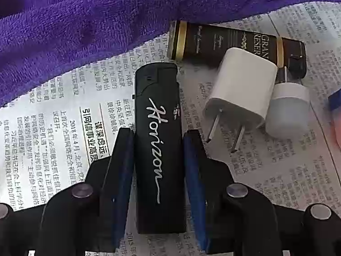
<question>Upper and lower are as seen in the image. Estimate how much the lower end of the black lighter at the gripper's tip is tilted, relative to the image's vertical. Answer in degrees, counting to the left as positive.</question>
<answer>-3</answer>
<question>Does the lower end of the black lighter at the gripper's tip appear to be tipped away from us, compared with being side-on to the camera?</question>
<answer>No</answer>
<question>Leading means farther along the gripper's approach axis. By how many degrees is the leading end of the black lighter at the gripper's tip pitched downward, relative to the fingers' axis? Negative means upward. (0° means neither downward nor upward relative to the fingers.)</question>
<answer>-48</answer>
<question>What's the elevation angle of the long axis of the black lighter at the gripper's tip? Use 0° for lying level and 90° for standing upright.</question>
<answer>0°</answer>
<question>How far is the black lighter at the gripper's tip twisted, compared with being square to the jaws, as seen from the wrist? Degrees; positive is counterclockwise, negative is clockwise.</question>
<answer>3</answer>
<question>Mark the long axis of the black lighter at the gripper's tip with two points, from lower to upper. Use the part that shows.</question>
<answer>(162, 234) and (154, 62)</answer>
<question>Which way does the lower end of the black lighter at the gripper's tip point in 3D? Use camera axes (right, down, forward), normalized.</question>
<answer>x=0.06, y=0.97, z=-0.24</answer>
